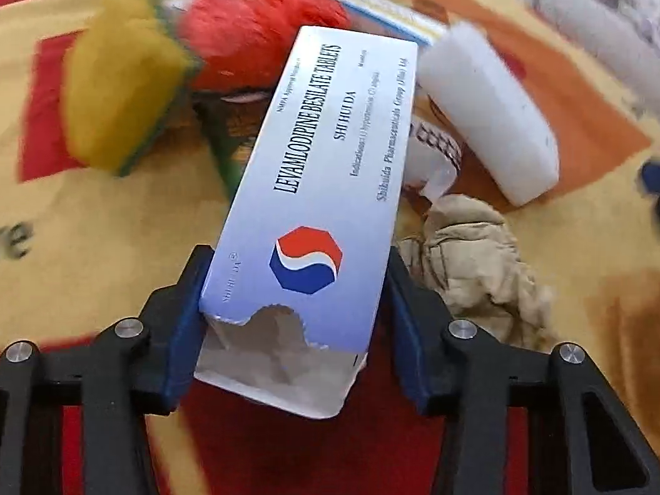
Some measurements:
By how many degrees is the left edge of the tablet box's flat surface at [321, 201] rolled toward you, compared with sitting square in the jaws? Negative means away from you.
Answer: -5
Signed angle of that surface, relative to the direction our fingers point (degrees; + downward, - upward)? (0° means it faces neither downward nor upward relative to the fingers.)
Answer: -45
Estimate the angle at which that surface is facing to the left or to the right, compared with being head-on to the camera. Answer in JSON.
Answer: {"direction": "none", "degrees": 0}
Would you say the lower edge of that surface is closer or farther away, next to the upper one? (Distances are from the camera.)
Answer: closer
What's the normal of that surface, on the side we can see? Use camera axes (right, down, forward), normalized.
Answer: [0.02, -0.30, -0.95]
